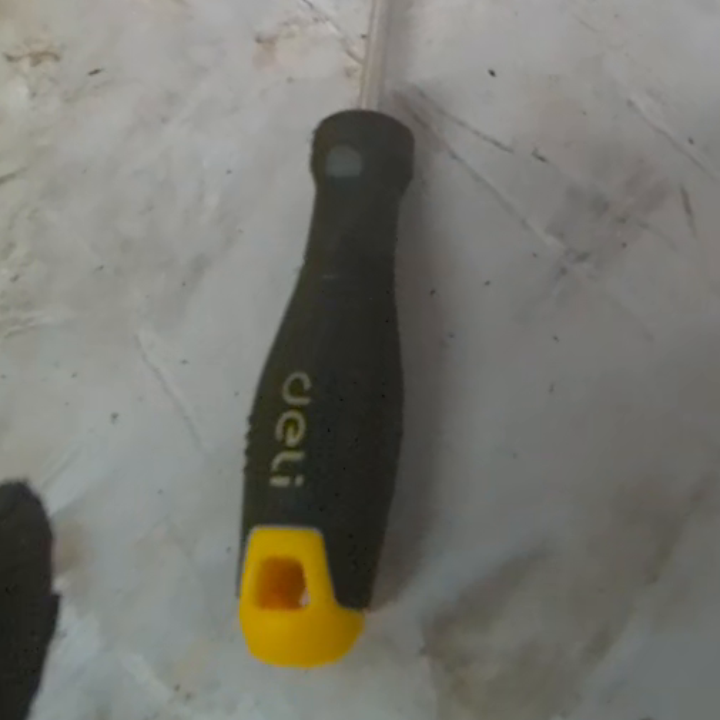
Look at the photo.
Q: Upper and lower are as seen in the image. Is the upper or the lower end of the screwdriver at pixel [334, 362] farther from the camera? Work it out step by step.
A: Ends: upper [372, 108]; lower [289, 667]
Axis, lower to upper (right, down, forward): x=0.12, y=-0.95, z=0.29
Result: the upper end
